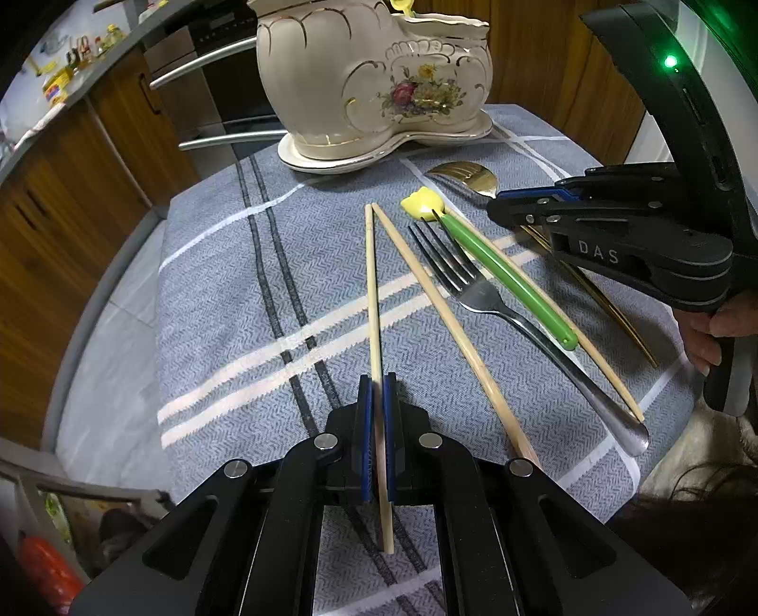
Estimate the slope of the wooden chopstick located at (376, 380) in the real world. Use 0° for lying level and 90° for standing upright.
1°
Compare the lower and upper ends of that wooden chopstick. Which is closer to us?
the lower end
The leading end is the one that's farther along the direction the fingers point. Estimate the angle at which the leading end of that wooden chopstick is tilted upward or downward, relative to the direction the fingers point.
45° upward
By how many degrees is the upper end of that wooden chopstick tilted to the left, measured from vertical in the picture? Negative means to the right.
3
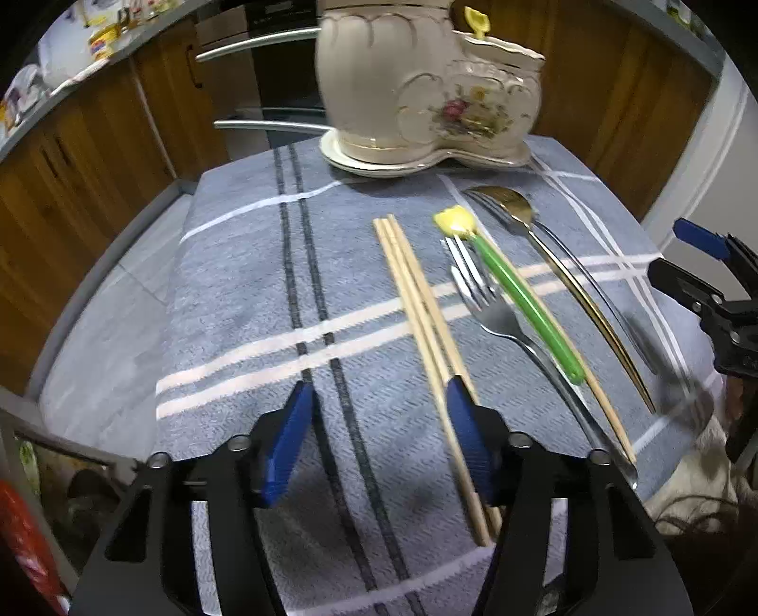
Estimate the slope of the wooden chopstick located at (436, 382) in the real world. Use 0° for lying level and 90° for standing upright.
0°
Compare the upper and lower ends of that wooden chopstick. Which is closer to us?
the lower end
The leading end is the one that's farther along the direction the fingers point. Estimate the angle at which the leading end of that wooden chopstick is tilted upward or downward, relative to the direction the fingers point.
44° upward
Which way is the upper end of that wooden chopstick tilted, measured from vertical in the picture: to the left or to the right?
to the left
